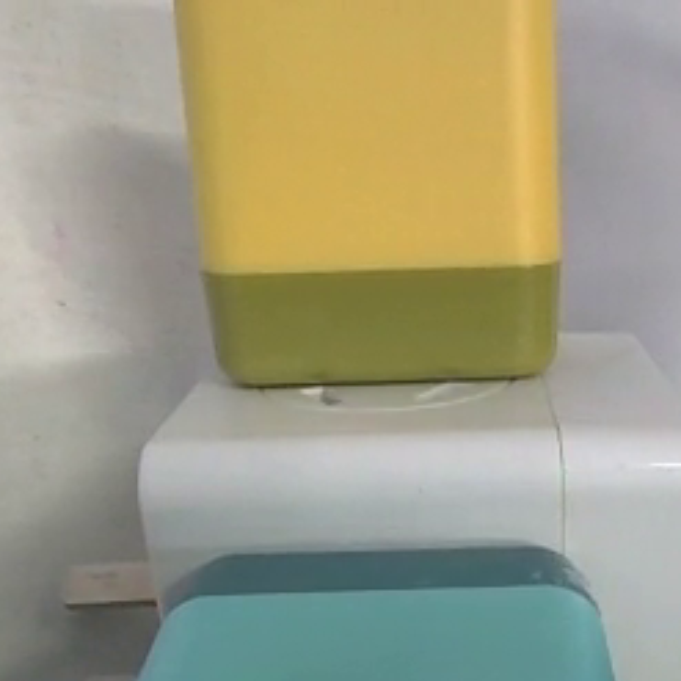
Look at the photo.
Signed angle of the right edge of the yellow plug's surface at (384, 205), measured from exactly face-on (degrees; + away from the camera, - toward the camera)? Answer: -2
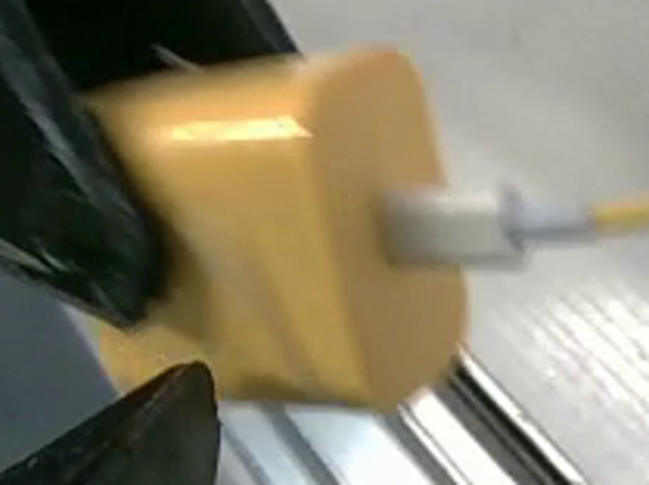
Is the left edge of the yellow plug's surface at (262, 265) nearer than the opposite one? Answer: no
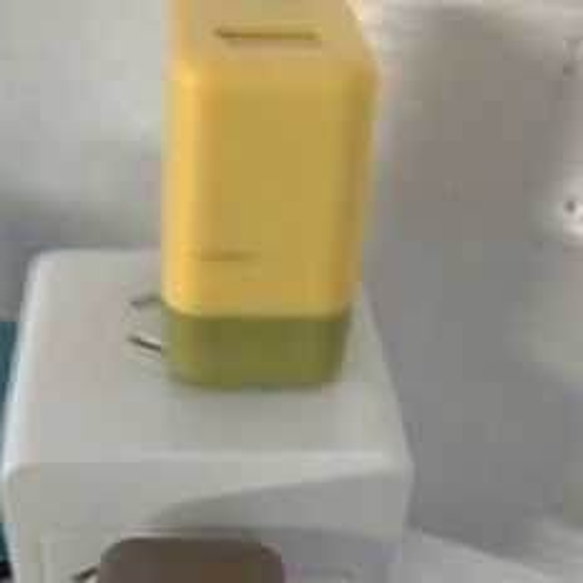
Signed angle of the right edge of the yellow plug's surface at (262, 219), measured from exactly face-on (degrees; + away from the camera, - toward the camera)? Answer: 0
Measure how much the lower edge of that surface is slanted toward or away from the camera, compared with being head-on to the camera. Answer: 23° away from the camera
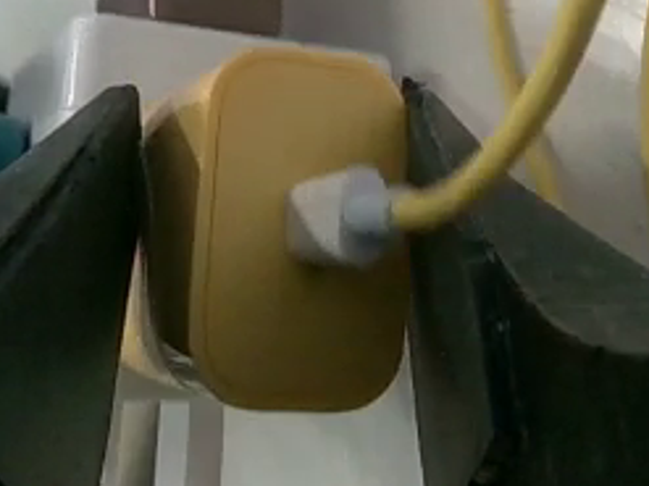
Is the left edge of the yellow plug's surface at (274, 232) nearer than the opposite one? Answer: yes
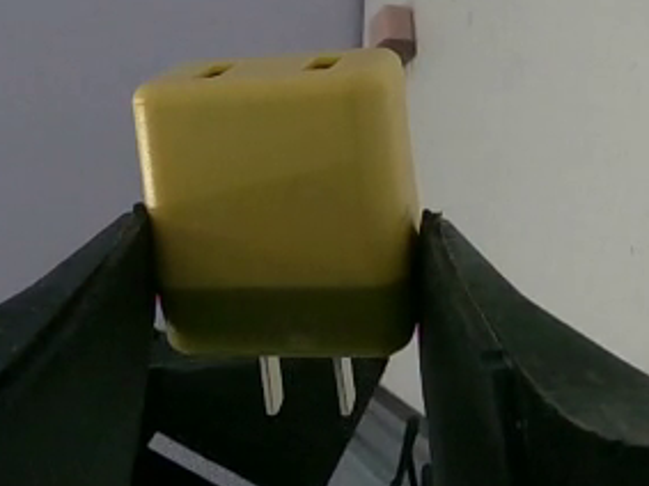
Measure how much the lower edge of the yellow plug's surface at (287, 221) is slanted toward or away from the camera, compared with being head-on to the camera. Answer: 19° away from the camera
